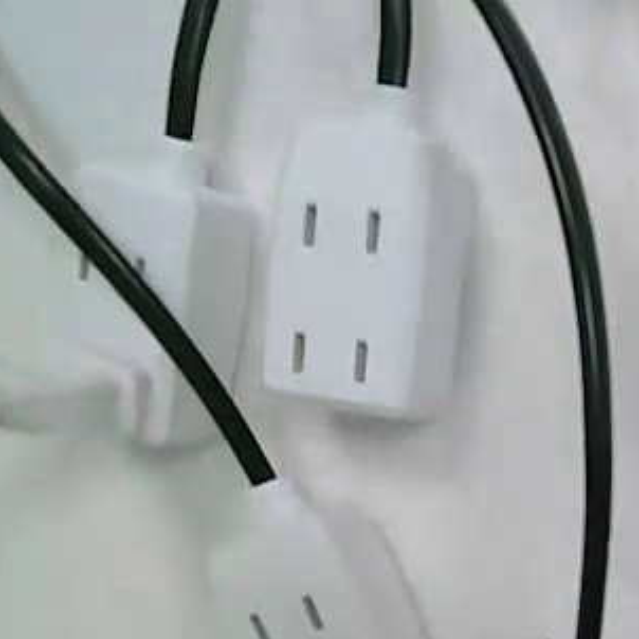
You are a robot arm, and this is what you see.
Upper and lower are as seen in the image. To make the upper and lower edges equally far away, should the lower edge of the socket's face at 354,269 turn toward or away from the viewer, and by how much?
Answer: 0°
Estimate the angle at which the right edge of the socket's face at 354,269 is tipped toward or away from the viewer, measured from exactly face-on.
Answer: Toward by 28°
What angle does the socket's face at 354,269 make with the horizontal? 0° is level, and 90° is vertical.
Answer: 5°
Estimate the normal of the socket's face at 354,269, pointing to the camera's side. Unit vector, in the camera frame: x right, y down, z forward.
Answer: (-0.50, 0.04, -0.86)
